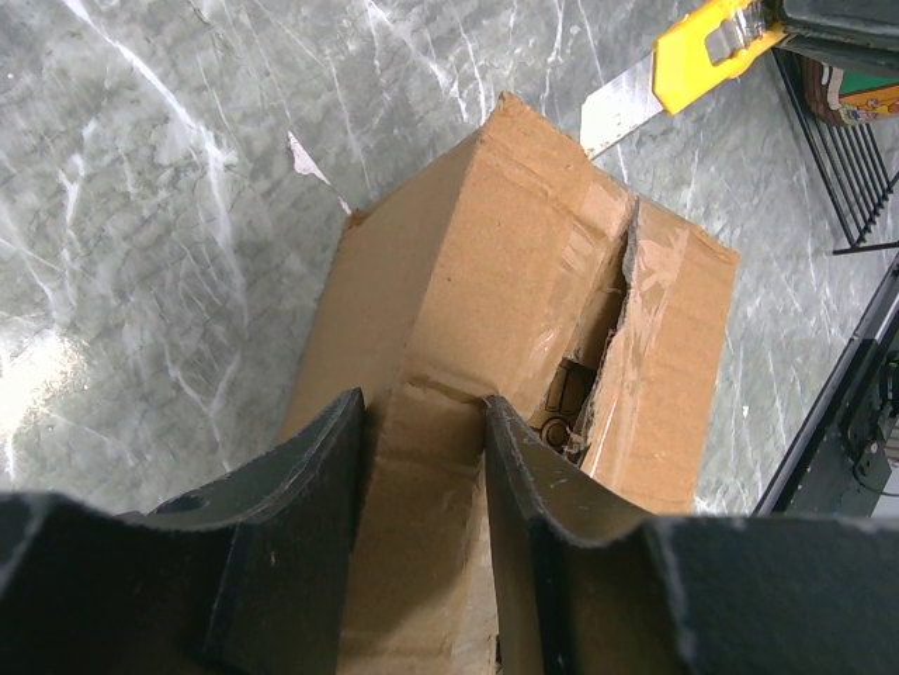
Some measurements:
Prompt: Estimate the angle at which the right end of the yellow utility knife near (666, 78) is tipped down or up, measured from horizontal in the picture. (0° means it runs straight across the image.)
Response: Up by 32°.

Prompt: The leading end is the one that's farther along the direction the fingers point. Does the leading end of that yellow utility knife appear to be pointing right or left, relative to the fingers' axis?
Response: Right.

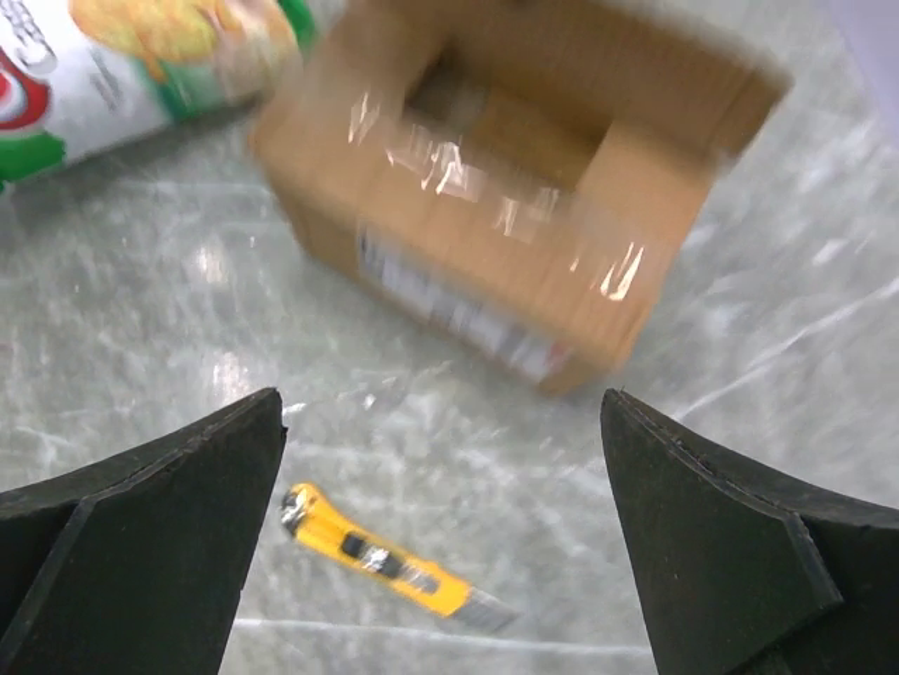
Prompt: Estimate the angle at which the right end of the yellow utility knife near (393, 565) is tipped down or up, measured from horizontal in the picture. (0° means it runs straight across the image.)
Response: Down by 28°.

